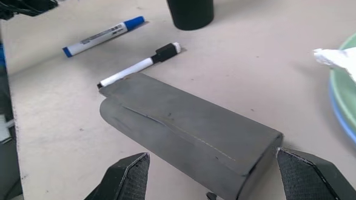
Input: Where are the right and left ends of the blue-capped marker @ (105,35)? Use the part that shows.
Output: (144,19) and (65,53)
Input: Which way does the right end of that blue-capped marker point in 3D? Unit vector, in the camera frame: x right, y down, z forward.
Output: (0.88, -0.44, 0.20)
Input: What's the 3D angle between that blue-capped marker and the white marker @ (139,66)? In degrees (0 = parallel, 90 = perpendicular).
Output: 3°
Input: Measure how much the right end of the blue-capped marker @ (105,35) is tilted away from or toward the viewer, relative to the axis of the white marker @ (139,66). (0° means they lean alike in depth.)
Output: toward by 3°
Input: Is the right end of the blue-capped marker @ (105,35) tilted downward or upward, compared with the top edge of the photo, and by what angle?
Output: up by 24°
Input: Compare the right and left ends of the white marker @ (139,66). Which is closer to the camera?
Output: left
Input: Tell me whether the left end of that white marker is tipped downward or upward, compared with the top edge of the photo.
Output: down
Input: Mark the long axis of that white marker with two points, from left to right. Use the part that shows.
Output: (97,86) and (180,46)
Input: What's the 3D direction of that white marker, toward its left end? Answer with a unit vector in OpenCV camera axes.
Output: (-0.86, 0.45, -0.24)
